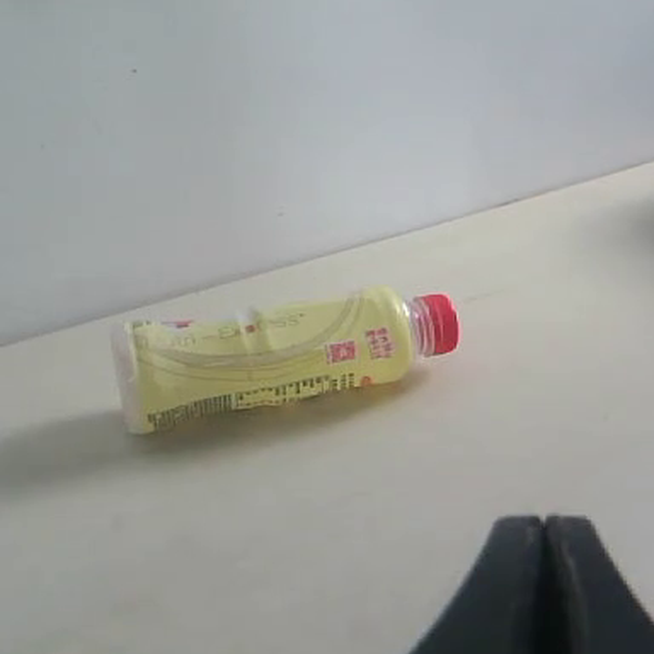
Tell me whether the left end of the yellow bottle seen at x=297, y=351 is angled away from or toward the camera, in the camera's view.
toward

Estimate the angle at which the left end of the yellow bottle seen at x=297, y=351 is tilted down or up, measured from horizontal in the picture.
down by 12°

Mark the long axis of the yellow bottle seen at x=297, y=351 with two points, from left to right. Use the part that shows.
x=117, y=389 and x=456, y=317

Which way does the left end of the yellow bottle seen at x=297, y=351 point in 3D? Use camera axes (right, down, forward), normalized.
x=-0.96, y=0.21, z=-0.18

